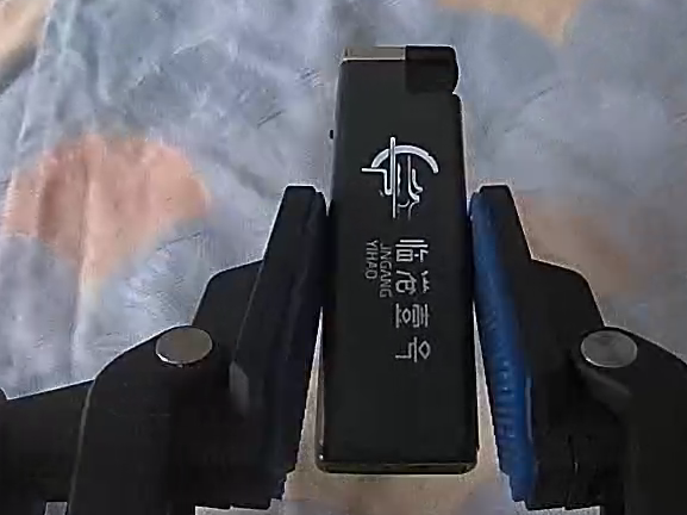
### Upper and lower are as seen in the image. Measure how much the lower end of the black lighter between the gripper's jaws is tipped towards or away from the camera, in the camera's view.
29 degrees towards

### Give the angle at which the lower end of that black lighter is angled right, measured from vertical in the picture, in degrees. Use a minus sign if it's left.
1

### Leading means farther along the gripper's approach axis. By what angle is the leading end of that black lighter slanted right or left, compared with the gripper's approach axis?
0 degrees

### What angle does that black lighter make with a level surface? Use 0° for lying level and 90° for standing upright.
1 degree

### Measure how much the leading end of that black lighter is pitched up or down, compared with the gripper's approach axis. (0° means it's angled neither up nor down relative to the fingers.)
29 degrees up

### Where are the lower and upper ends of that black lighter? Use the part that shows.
x=402, y=473 and x=396, y=48

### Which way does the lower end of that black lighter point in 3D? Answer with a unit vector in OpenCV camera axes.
[-0.03, 0.89, -0.45]

